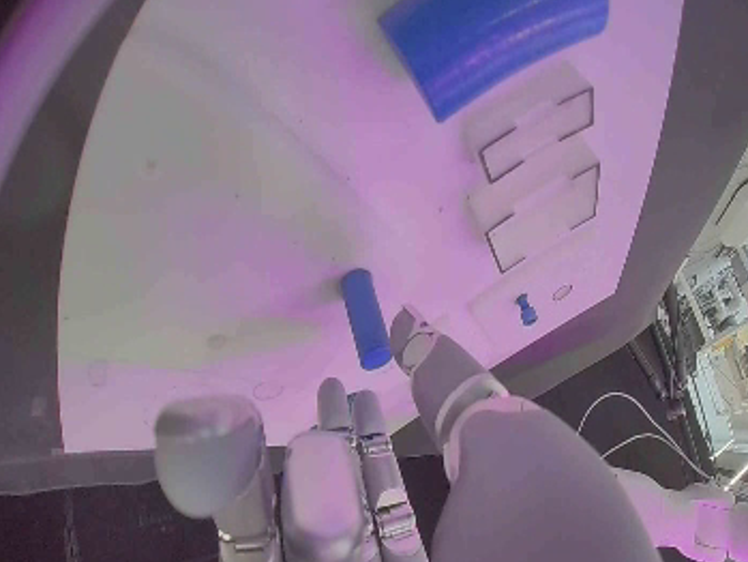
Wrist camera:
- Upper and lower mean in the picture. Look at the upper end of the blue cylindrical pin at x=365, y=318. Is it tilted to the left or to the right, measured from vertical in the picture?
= Left
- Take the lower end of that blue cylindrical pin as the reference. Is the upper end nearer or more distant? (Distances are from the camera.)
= More distant
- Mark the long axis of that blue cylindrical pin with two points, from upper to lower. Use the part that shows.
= x=353, y=269 and x=377, y=366
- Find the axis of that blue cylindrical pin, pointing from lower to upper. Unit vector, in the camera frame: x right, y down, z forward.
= (-0.25, -0.73, 0.64)
